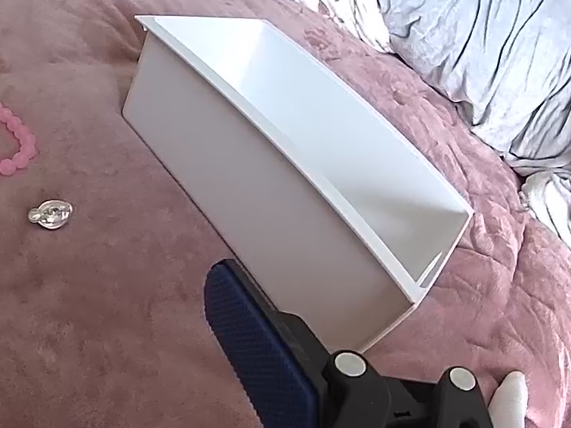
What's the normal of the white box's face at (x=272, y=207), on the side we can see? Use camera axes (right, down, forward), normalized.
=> (-0.61, 0.31, -0.73)
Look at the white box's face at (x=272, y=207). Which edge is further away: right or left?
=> left
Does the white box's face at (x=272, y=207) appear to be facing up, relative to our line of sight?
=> no
